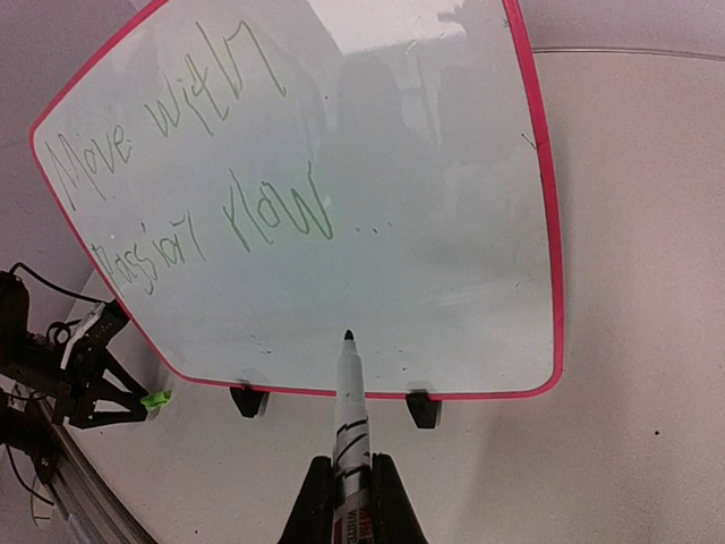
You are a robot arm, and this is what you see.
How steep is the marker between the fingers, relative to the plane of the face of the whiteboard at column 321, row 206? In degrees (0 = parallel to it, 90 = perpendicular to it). 67 deg.
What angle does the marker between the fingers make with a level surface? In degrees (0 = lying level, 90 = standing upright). 26 deg.
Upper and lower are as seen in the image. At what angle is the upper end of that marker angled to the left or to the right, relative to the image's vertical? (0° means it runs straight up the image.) 1 deg left.
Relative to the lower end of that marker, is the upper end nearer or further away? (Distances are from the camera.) Further away.
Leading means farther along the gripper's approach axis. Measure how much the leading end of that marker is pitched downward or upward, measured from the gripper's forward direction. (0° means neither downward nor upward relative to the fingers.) 1 deg down.
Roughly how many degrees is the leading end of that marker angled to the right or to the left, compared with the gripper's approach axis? 1 deg left.
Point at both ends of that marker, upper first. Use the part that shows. column 349, row 330 and column 354, row 543
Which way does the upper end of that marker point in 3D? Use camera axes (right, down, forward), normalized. (-0.04, -0.43, 0.90)
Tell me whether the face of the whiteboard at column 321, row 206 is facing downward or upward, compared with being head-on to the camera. Down.
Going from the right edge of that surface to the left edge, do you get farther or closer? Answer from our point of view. Farther.
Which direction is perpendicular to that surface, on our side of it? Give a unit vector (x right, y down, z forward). (-0.29, 0.60, -0.74)
